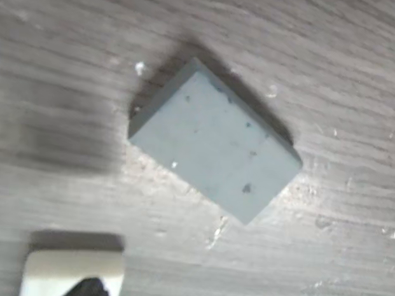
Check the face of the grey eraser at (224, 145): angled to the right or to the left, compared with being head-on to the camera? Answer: To the right.
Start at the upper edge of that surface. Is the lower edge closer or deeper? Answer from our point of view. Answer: Deeper.
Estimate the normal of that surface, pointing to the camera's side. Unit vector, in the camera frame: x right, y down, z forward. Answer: x=0.13, y=0.51, z=-0.85
